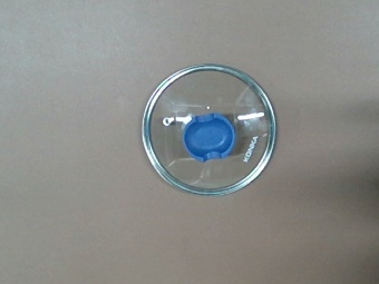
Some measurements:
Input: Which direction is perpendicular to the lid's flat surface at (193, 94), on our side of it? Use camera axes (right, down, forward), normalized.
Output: (-0.07, 0.16, -0.98)
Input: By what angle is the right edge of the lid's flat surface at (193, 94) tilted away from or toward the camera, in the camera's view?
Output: 4° toward.
